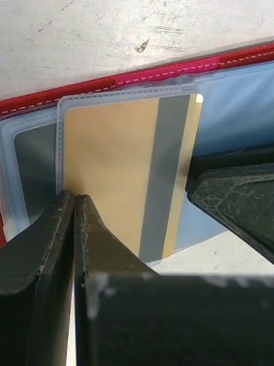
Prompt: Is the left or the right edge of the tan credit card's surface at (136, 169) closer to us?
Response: Left

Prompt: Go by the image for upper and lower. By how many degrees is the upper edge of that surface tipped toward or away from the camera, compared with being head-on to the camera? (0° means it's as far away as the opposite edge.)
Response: Toward by 34 degrees

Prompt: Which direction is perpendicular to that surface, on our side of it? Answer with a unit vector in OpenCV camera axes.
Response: x=0.44, y=0.52, z=-0.73

